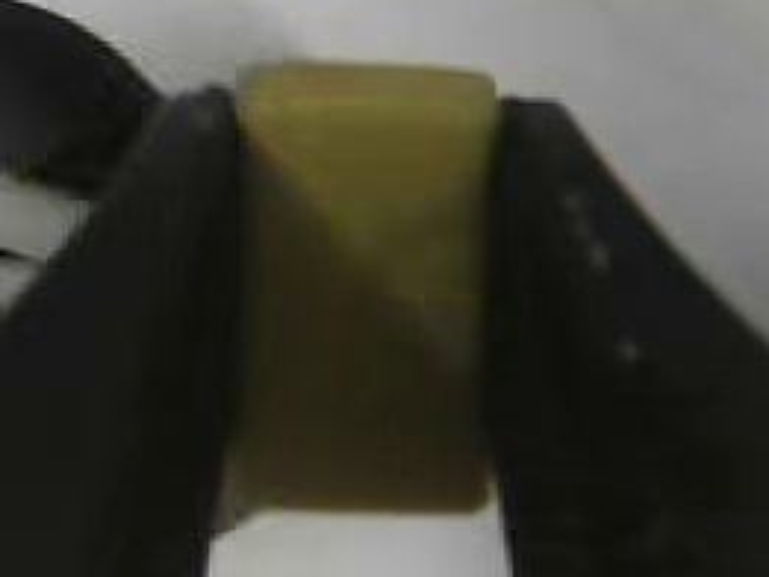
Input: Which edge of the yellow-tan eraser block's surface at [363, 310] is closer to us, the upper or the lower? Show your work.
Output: Normal (right, down, forward): (0.05, 0.39, -0.92)
Result: upper
